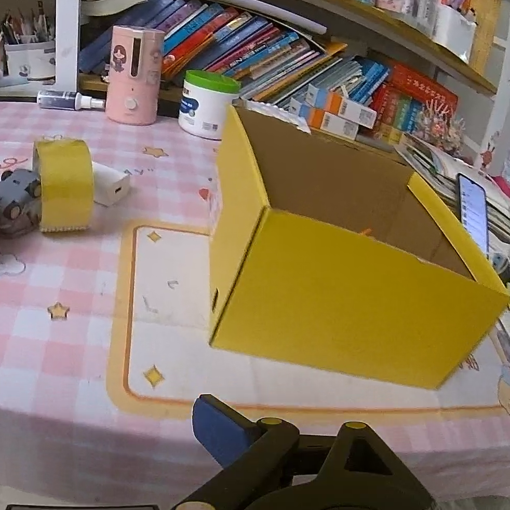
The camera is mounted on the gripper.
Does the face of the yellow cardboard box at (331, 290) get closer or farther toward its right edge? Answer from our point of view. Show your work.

Normal (right, down, forward): [0.08, 0.60, -0.79]
Result: Farther.

